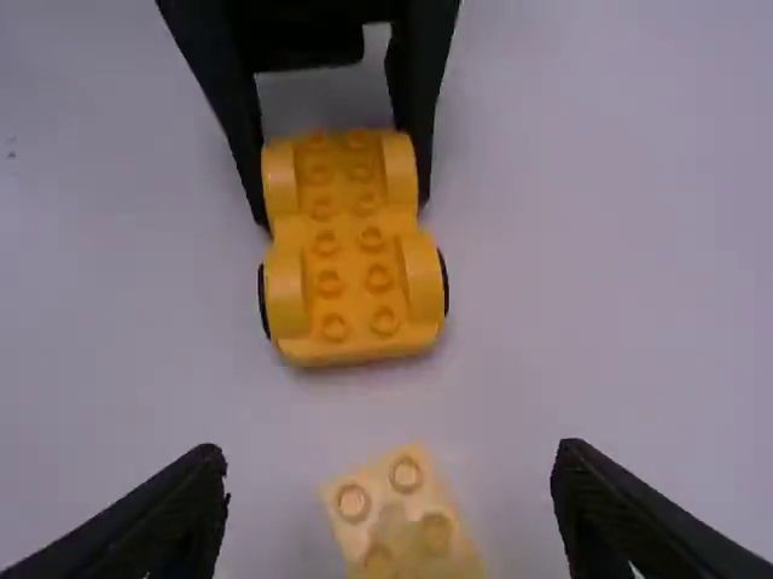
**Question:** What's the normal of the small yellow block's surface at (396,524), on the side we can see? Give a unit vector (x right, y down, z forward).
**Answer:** [0.06, -0.48, -0.87]

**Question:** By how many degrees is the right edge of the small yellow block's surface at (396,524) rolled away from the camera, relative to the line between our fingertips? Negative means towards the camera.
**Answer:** 4

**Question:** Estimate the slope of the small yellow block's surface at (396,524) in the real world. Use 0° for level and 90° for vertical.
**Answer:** 4 deg

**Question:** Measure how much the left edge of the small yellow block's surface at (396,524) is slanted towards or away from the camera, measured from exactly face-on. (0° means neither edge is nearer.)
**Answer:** 5 deg towards

